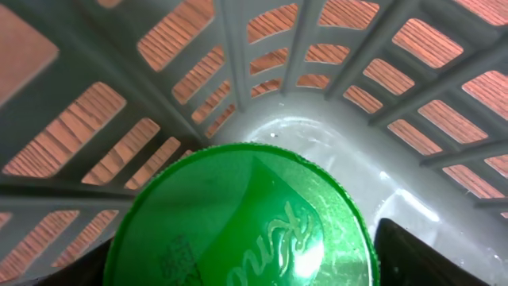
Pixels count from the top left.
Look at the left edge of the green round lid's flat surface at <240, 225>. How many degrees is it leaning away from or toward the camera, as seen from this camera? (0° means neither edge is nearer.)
0 deg
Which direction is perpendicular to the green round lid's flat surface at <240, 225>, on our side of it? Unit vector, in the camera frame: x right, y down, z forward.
[0.06, -0.22, -0.97]
